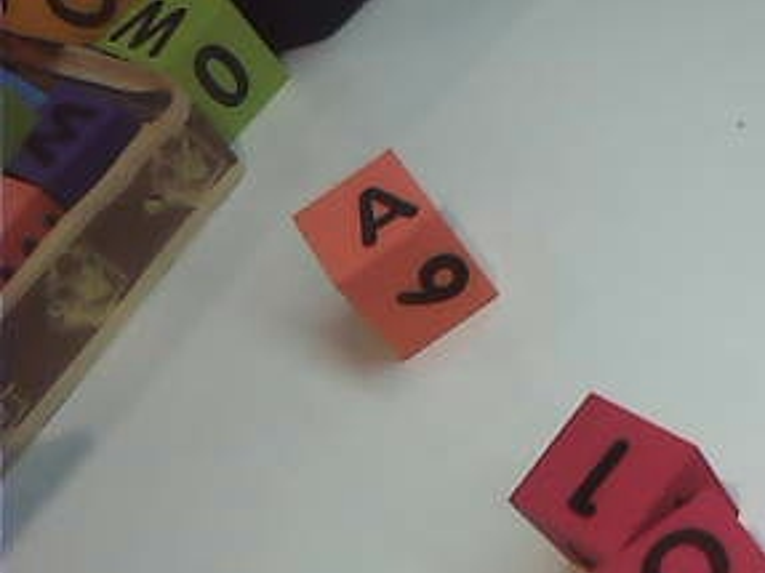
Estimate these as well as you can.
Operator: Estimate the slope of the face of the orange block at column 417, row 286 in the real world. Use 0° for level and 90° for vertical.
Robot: 89 degrees
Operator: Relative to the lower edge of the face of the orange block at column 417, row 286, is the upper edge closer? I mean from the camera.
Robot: yes
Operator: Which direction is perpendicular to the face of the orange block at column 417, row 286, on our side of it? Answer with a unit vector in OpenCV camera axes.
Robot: (0.33, 0.52, -0.79)
